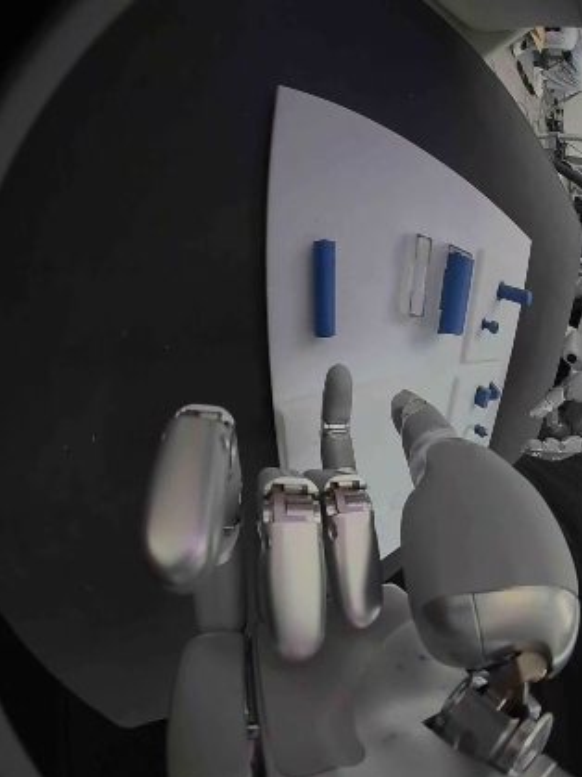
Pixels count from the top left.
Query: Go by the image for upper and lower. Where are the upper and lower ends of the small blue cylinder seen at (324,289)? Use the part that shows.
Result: (324,240) and (325,336)
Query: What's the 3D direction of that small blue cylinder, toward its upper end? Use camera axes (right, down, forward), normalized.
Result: [-0.11, -0.91, -0.39]
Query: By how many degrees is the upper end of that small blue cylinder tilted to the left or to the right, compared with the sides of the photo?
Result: 0 degrees
